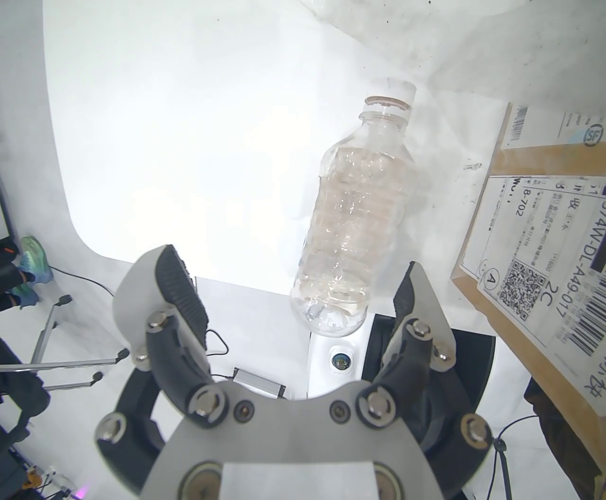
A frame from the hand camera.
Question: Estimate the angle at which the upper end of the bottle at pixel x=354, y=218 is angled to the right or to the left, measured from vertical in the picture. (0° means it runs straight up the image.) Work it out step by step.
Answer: Ends: upper x=397, y=79; lower x=317, y=333
Result: 17 degrees to the right

